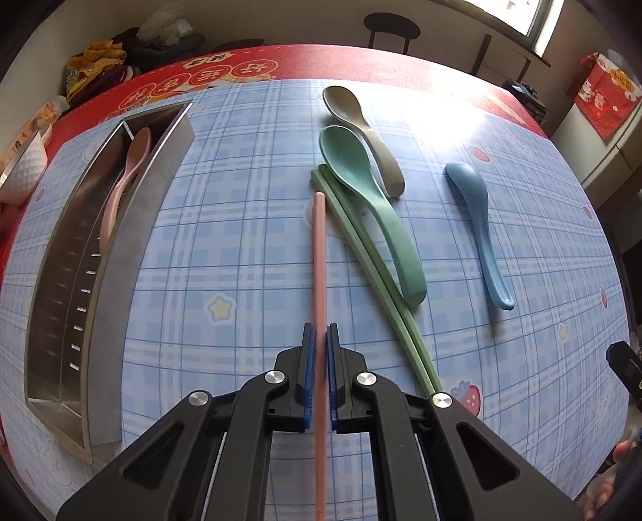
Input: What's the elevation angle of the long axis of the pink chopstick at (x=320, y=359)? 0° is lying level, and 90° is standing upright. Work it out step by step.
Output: Ends: upper (x=319, y=192); lower (x=321, y=520)
Axis, lower to upper (right, down, forward): x=-0.01, y=-0.92, z=0.40
Up: x=0.06, y=-0.42, z=-0.91
Result: 1 degree.
